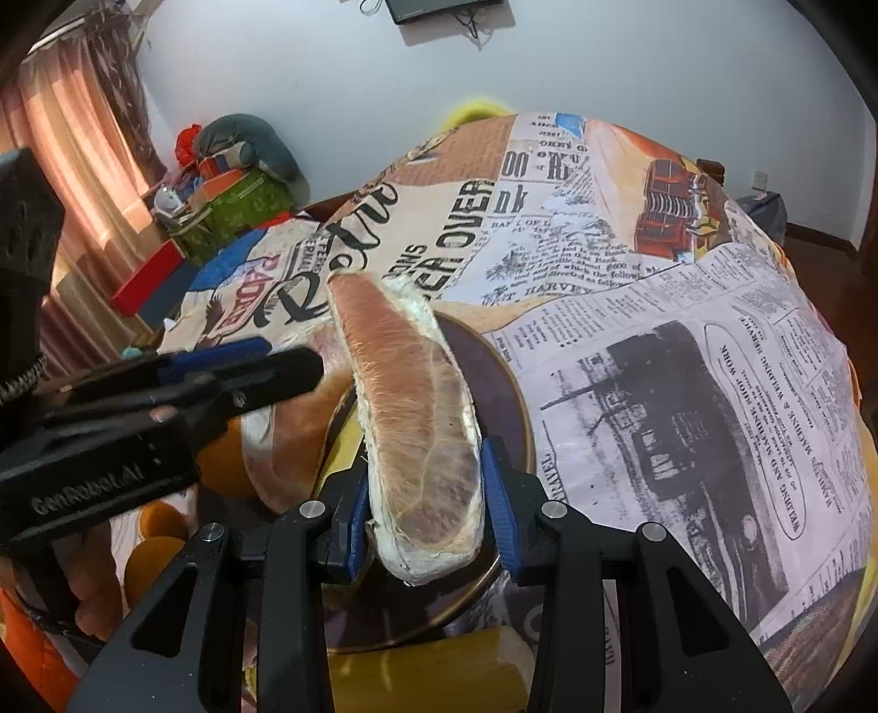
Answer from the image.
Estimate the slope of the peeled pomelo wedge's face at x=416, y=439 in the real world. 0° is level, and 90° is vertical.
31 degrees.
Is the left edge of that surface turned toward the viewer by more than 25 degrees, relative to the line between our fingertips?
No.
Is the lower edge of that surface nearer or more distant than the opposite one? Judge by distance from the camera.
Nearer.
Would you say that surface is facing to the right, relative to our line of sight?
Yes.
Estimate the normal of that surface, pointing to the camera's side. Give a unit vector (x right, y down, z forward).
x=0.29, y=-0.60, z=-0.74
